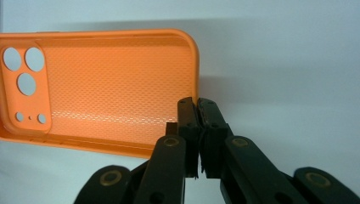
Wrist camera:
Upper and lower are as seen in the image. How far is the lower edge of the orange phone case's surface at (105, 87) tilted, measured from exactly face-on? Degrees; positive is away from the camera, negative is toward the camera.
6

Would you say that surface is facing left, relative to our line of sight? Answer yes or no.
yes

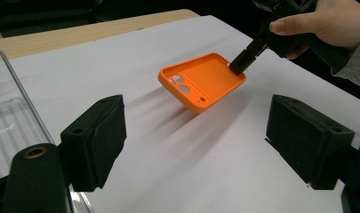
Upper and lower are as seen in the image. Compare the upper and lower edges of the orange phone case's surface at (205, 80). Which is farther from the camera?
the upper edge

